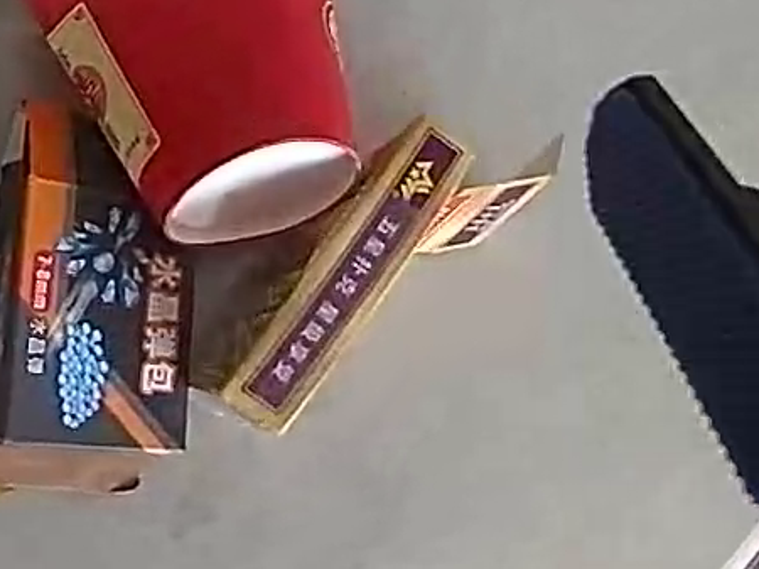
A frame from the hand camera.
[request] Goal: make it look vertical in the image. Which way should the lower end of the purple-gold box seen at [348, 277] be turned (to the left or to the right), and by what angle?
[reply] turn it right by 33 degrees
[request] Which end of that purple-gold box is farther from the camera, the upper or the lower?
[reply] upper
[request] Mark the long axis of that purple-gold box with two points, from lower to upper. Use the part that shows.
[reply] [248, 422] and [441, 126]
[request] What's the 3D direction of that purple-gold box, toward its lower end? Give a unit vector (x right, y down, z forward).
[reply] [-0.50, 0.83, -0.24]
